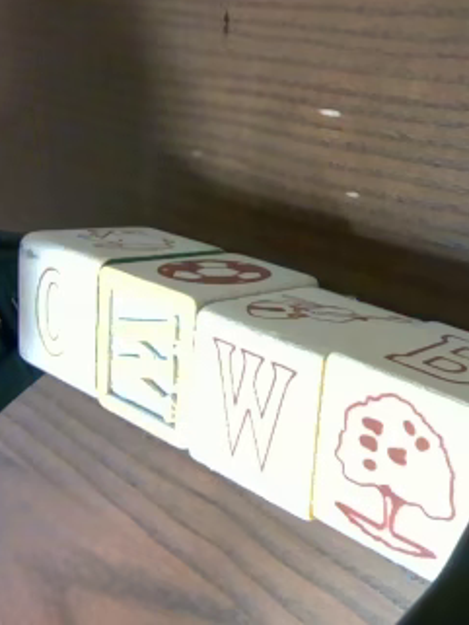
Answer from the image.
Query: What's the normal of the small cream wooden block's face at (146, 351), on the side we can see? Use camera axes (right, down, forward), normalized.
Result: (-0.78, 0.13, -0.61)
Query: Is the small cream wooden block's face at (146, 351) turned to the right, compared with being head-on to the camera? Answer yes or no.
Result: No.
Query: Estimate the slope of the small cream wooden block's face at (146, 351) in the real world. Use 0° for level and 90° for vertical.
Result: 1 deg.
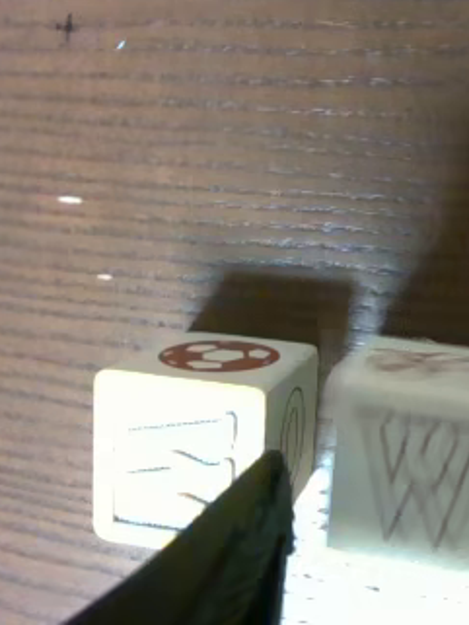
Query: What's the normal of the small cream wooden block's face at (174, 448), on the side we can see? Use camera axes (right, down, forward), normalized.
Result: (-0.39, 0.16, -0.90)
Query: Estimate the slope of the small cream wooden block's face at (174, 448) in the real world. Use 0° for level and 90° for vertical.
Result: 0 deg.
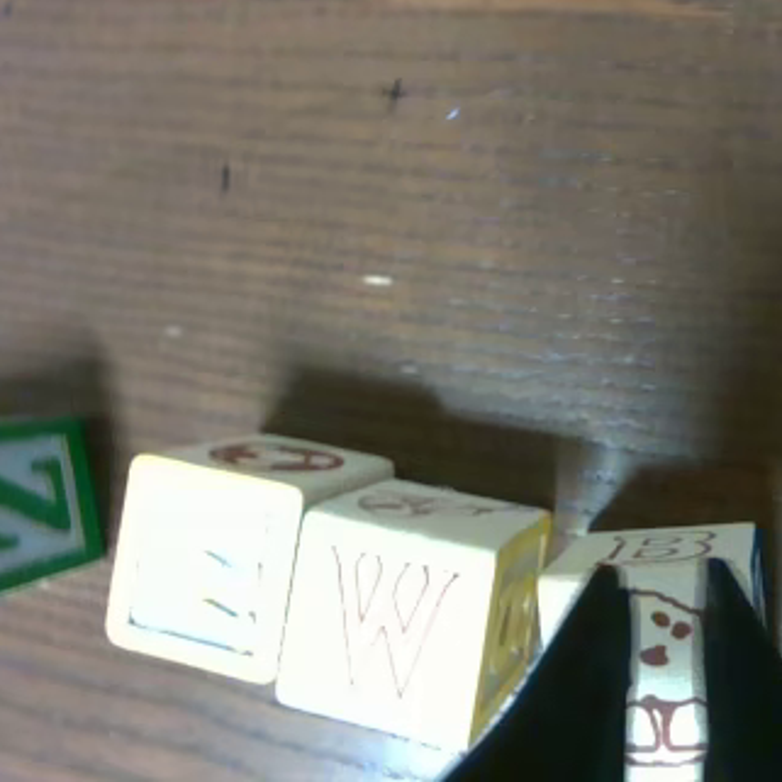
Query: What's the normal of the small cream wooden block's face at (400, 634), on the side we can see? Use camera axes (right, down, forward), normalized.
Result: (-0.45, 0.04, -0.89)
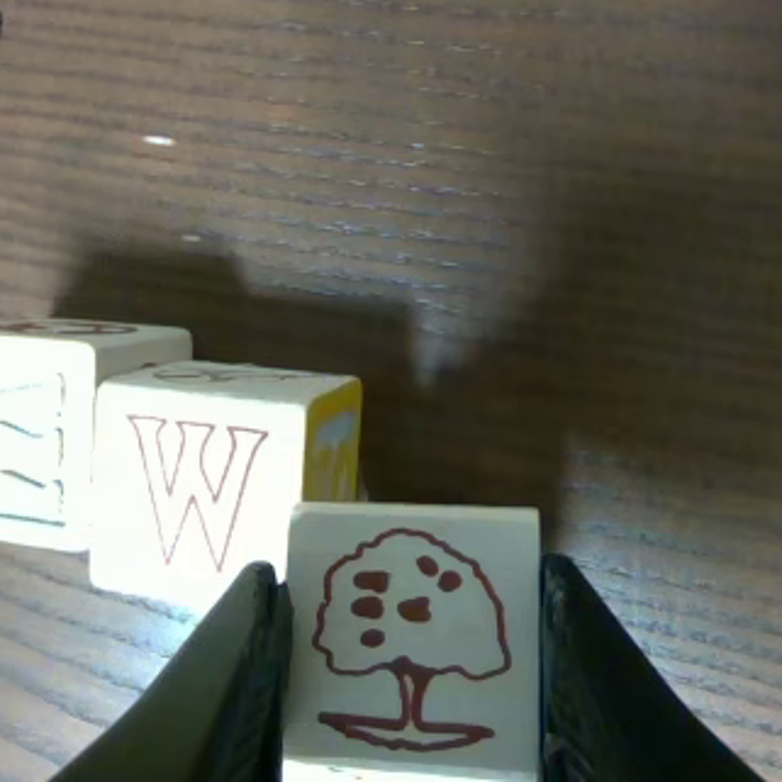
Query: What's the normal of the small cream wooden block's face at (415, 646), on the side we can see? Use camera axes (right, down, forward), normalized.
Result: (-0.08, -0.27, -0.96)
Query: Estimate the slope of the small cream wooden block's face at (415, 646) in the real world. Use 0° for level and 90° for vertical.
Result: 24 deg.
